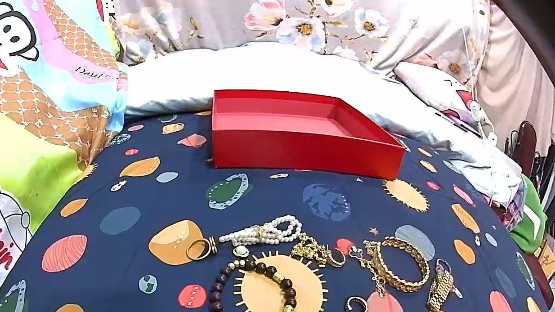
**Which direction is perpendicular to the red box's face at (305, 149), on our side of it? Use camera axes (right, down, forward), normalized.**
(0.16, 0.44, -0.88)

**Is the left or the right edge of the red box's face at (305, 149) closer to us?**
left

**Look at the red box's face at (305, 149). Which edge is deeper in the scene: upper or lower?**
lower

